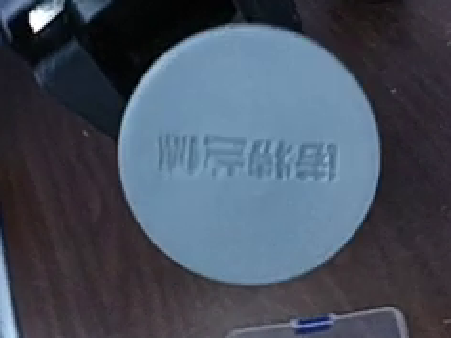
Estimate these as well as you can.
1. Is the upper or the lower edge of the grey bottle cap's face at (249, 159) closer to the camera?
Upper.
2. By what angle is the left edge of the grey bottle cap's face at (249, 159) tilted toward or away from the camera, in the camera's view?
3 degrees away.
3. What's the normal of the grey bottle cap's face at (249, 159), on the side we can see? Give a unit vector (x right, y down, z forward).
(-0.09, 0.16, -0.98)
